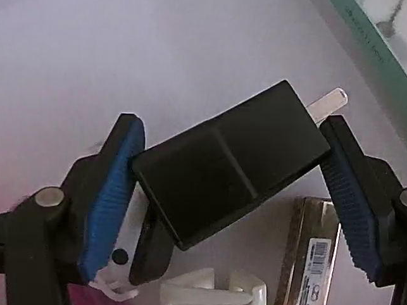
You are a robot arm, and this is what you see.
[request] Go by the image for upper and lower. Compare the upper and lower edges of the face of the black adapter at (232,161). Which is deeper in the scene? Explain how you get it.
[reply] Normal (right, down, forward): (0.03, -0.28, -0.96)
Result: Upper
